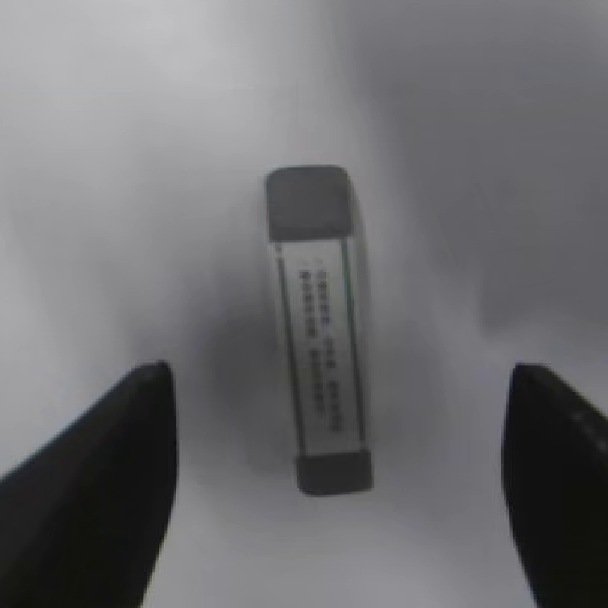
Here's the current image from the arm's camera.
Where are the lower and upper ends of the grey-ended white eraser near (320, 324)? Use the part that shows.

(337, 494) and (305, 166)

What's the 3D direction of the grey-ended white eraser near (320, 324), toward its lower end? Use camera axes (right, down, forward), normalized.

x=0.10, y=0.92, z=0.39

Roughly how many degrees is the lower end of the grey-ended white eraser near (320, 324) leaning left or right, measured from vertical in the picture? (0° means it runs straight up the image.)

6° right

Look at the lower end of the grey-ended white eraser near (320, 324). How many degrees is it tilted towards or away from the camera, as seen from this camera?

26° away

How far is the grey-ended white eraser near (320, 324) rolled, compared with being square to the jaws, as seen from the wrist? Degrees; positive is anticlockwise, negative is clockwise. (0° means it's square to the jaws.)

6

